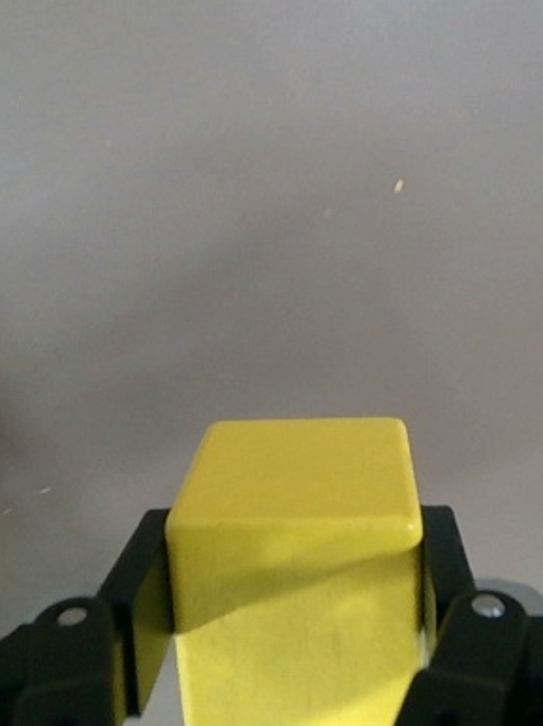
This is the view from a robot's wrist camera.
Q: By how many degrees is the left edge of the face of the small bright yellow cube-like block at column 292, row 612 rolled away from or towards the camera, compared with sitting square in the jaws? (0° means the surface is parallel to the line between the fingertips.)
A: Away by 2 degrees.
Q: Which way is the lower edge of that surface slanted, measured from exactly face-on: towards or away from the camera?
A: Away.
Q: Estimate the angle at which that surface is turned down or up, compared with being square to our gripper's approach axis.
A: Down by 2 degrees.
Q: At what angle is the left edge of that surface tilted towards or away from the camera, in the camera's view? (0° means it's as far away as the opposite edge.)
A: Away by 6 degrees.
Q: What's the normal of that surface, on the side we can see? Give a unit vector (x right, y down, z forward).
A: [-0.13, 0.27, -0.95]
